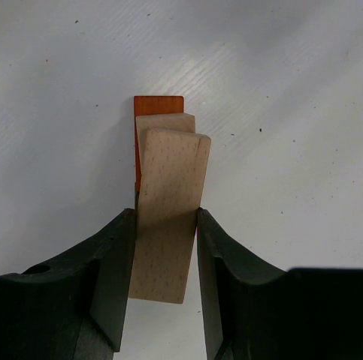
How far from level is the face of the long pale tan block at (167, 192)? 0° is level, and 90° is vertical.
12°

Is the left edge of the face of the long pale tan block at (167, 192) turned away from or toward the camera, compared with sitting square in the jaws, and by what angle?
Toward the camera by 2°

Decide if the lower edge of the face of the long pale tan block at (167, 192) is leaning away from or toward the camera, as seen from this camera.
Away from the camera

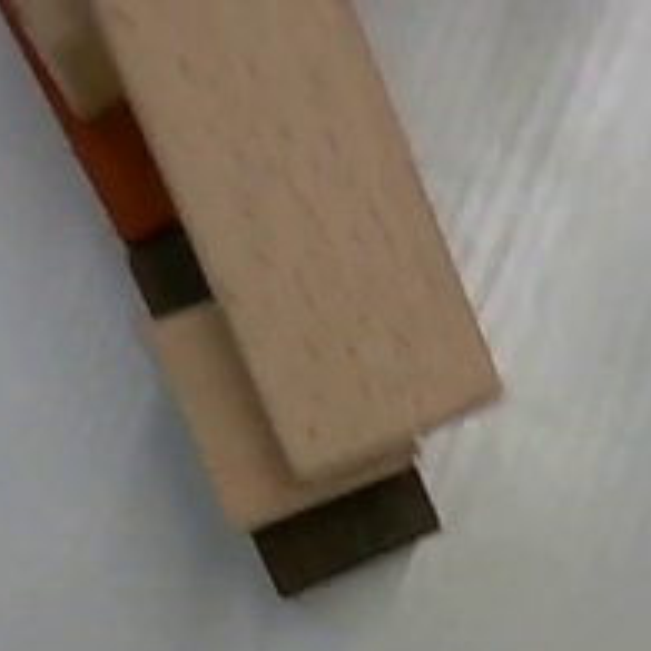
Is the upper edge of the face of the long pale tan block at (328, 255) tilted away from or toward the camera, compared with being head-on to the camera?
Away from the camera

